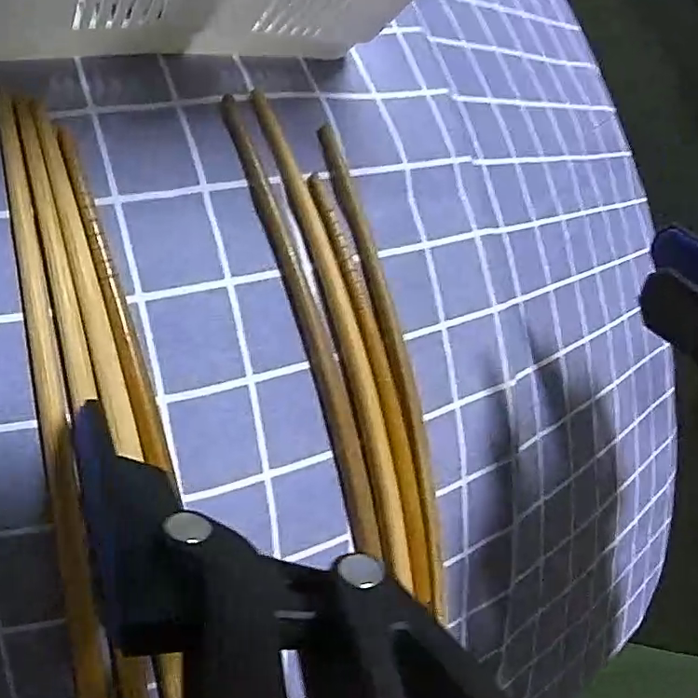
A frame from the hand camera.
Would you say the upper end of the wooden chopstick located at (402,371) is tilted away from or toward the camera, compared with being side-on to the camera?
Toward the camera

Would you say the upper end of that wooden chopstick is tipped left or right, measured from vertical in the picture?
Left

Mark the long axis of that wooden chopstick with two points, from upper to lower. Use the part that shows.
(319,128) and (439,622)

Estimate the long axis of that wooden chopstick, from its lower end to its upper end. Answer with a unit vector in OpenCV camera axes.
x=-0.29, y=-0.95, z=-0.08

